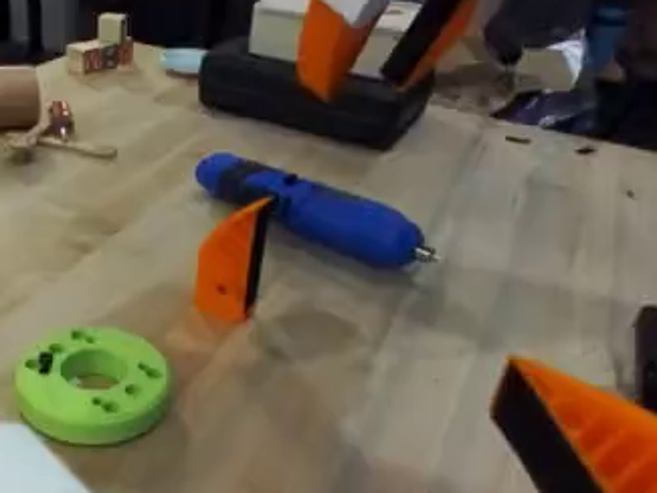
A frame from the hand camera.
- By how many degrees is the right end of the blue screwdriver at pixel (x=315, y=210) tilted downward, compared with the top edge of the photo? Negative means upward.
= 23
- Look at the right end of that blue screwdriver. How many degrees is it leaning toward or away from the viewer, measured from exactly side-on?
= 28 deg toward
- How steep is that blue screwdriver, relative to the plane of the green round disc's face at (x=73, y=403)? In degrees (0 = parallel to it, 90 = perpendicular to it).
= 1 deg
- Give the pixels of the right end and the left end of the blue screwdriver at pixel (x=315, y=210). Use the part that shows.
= (x=436, y=261) and (x=199, y=161)
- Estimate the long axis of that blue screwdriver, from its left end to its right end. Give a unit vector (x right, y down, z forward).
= x=0.82, y=0.38, z=-0.42
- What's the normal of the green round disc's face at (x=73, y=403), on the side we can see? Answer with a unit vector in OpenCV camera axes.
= x=0.19, y=-0.86, z=-0.47
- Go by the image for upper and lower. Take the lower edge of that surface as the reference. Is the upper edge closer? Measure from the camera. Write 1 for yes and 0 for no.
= 0
